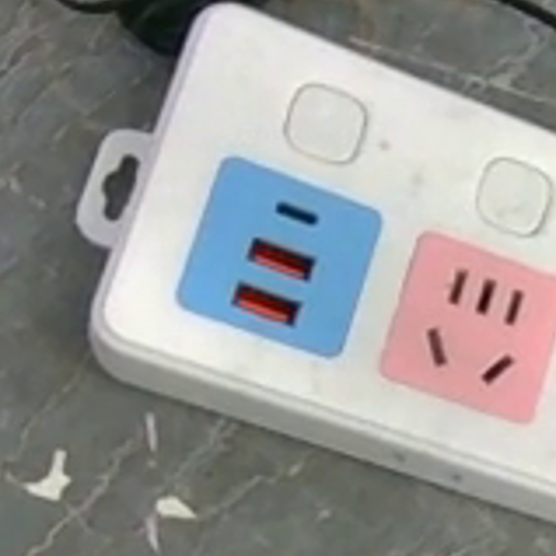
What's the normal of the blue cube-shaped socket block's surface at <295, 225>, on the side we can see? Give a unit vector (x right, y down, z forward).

x=0.11, y=-0.29, z=-0.95

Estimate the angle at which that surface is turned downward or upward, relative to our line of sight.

Up by 19°.

